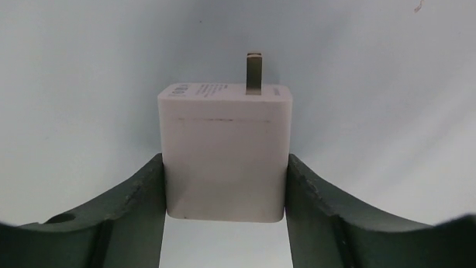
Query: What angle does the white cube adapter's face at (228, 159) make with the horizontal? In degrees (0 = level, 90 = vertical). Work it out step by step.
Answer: Normal (right, down, forward): [-0.05, 0.31, -0.95]
Up: [-0.04, 0.33, -0.94]
Result: 2 deg
